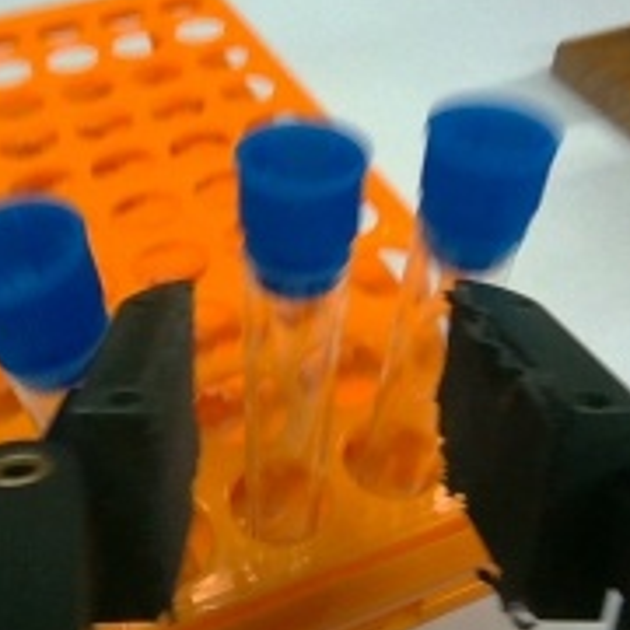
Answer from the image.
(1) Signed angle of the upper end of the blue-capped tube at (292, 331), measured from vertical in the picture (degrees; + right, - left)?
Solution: 3
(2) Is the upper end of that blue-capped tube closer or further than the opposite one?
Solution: closer
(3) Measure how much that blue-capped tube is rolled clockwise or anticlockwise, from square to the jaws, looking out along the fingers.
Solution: 0°
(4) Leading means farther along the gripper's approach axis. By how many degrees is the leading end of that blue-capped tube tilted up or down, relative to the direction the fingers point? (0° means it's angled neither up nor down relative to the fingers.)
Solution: down by 61°
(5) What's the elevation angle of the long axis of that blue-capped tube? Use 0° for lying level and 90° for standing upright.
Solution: 87°
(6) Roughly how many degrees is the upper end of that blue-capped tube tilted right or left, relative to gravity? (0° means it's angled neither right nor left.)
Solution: right by 3°
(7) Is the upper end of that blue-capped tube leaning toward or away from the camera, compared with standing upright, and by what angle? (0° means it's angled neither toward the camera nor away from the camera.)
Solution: 0°
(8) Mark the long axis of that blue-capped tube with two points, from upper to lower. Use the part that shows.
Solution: (304, 123) and (279, 541)
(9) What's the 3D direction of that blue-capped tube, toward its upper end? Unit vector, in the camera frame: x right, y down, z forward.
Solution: [0.06, -0.69, -0.72]
